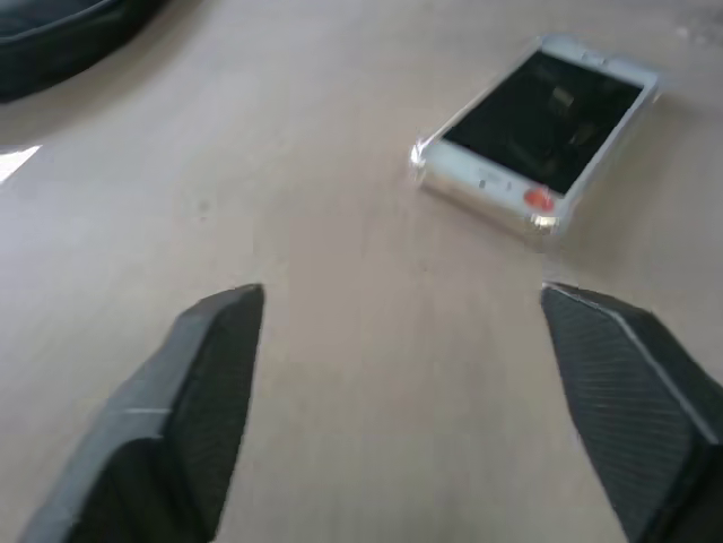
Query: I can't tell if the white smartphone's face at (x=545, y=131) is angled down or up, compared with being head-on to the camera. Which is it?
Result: Up.
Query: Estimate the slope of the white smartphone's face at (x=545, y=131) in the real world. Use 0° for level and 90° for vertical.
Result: 2°.
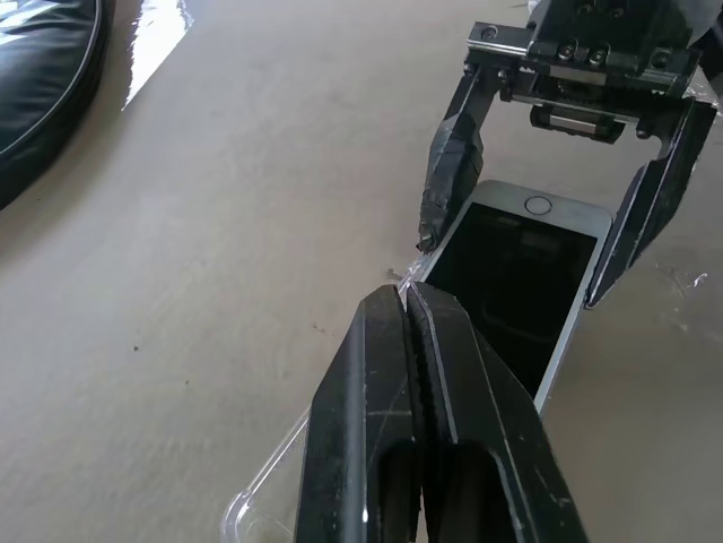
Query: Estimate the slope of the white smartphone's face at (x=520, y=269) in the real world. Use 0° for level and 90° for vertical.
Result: 9°.
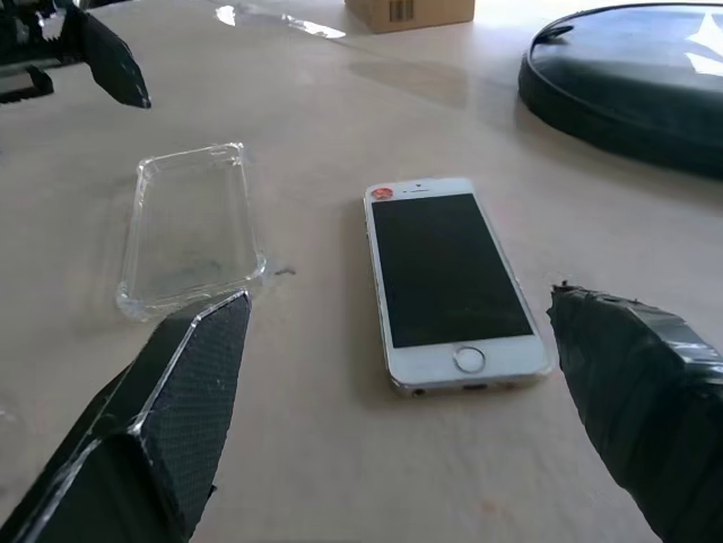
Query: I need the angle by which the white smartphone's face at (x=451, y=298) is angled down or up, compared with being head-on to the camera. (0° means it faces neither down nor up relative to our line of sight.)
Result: 42° up.
